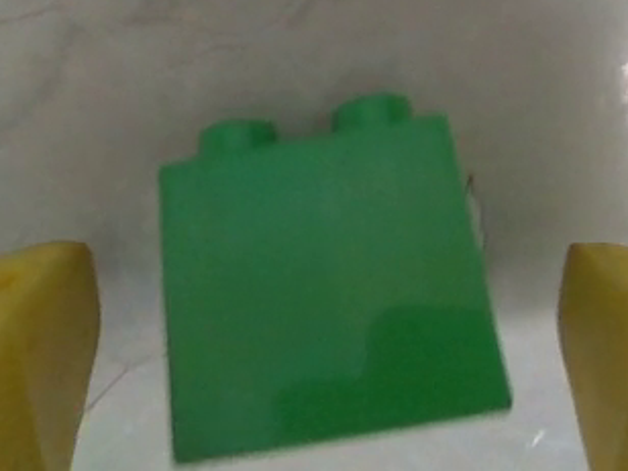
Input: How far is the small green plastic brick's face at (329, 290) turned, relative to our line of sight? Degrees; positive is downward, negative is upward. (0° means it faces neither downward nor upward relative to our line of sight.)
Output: -4
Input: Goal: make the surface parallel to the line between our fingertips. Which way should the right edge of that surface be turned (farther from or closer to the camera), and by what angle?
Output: turn it 4 degrees farther from the camera
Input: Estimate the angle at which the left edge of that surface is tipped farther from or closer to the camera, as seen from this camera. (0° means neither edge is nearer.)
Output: 4 degrees farther
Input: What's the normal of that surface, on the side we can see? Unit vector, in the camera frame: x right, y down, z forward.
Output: x=-0.08, y=-0.13, z=-0.99
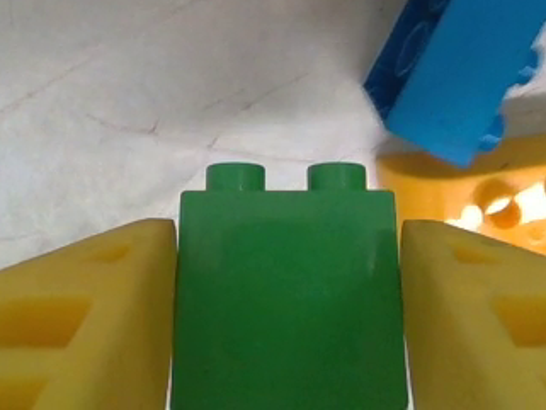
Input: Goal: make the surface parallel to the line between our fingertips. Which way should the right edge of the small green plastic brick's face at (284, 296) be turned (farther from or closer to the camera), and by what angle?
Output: turn it 2 degrees closer to the camera
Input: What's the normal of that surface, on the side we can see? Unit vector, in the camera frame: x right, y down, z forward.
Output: x=0.01, y=-0.08, z=-1.00
